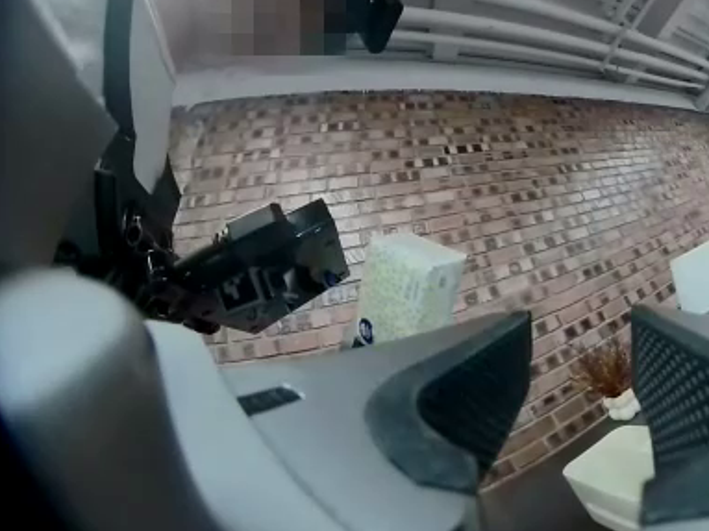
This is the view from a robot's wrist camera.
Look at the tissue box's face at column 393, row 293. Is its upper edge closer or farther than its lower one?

closer

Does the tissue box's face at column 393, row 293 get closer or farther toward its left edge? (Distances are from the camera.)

farther

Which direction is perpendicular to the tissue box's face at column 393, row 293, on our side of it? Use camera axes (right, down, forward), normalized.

(-0.79, 0.13, -0.60)

